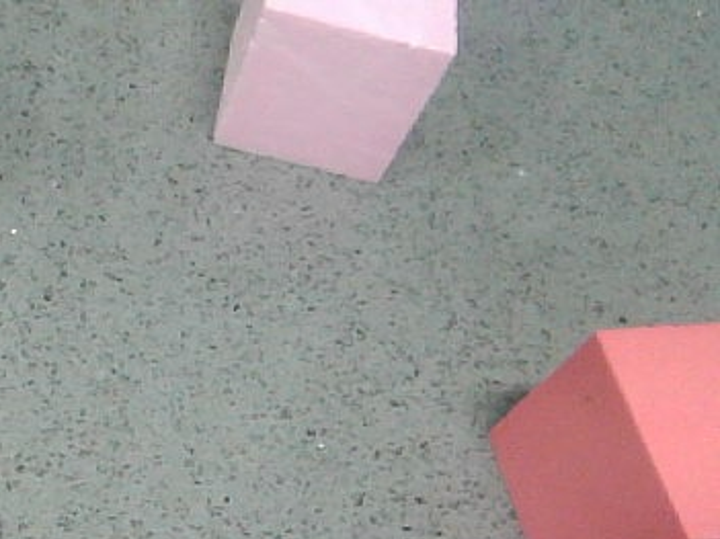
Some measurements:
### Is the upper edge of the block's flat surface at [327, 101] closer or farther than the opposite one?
closer

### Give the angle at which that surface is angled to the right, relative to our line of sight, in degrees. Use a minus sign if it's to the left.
-5

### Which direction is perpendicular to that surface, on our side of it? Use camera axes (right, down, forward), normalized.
x=-0.05, y=0.76, z=-0.65

